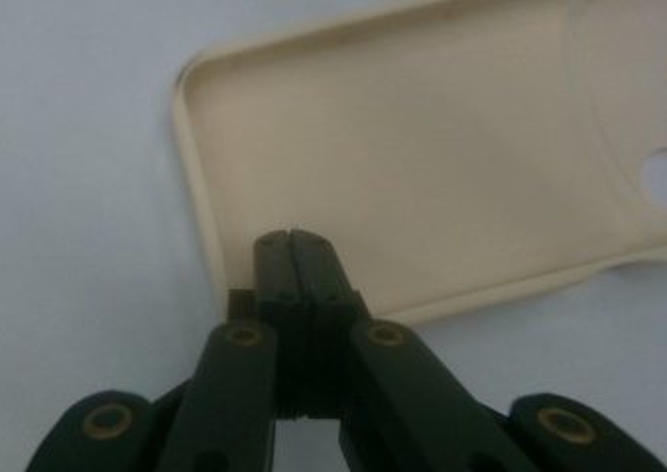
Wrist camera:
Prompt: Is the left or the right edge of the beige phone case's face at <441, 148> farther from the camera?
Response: right

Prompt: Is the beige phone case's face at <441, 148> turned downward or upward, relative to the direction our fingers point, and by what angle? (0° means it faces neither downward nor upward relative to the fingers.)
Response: up by 22 degrees

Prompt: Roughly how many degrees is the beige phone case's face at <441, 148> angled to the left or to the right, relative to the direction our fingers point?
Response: right by 1 degree

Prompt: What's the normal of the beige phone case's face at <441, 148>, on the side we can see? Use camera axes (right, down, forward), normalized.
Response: x=0.22, y=-0.07, z=-0.97

